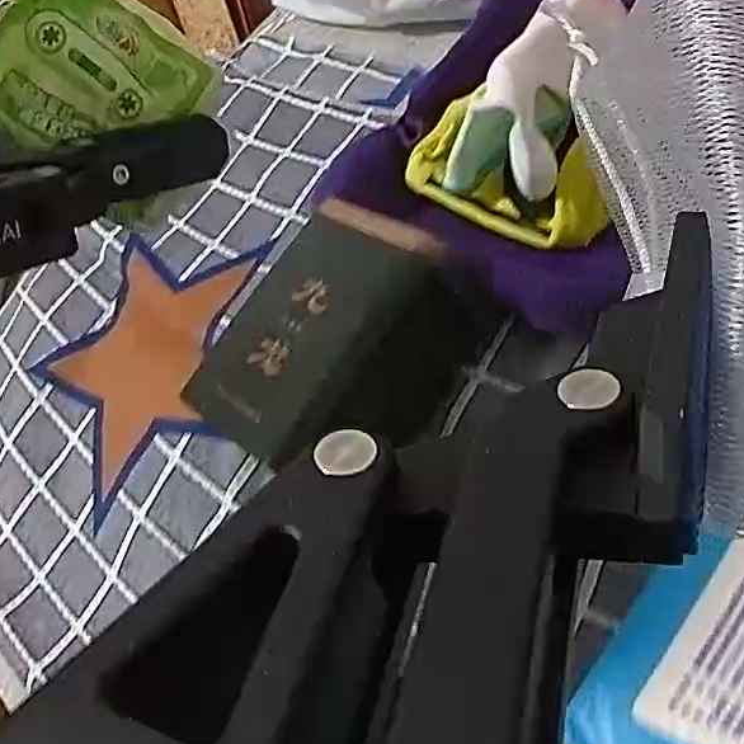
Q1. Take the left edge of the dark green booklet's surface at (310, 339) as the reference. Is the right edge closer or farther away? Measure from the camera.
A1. closer

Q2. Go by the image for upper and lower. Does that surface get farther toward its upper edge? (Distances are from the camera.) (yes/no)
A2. yes

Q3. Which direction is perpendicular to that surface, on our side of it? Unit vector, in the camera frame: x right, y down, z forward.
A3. (-0.45, -0.47, -0.76)

